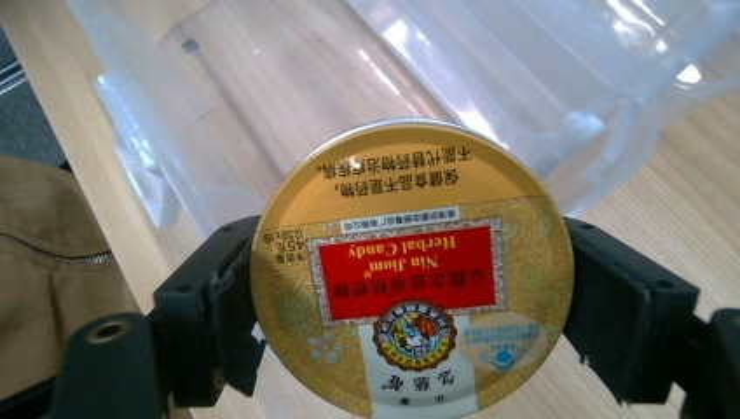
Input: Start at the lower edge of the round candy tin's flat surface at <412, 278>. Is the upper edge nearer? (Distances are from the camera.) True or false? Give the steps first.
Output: Normal (right, down, forward): (-0.06, 0.19, -0.98)
Result: True.
